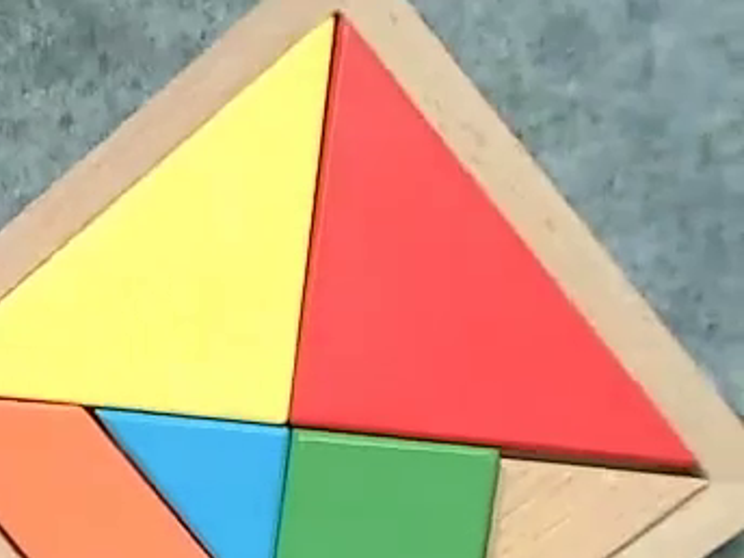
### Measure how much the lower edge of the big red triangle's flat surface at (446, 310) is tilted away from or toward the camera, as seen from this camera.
toward the camera by 7°

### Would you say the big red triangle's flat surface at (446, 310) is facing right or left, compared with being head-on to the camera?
right

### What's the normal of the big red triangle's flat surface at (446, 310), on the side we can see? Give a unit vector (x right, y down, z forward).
[0.21, -0.15, -0.97]

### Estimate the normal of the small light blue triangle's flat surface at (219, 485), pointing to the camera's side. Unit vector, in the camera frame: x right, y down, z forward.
[0.20, -0.17, -0.97]

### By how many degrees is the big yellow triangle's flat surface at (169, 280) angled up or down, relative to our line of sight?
up by 9°

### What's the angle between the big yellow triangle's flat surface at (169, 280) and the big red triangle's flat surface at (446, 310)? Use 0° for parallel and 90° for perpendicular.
2°

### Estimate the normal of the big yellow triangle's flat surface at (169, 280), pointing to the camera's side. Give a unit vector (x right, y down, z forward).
[0.18, -0.15, -0.97]

